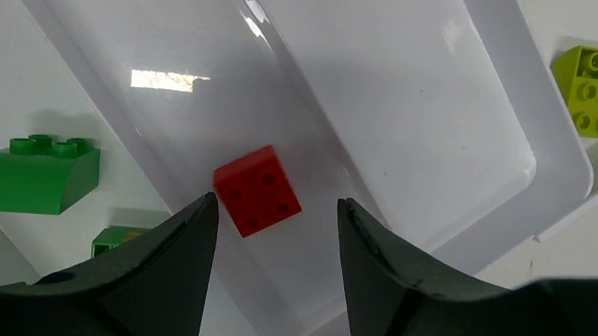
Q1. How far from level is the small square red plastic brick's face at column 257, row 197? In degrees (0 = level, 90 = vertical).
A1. 4°

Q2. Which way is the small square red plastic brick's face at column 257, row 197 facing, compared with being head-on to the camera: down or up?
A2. down

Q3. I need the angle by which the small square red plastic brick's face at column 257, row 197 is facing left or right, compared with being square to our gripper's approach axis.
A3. 8° right

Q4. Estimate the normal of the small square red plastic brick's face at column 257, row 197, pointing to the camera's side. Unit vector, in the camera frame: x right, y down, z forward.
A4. (0.11, 0.19, -0.98)

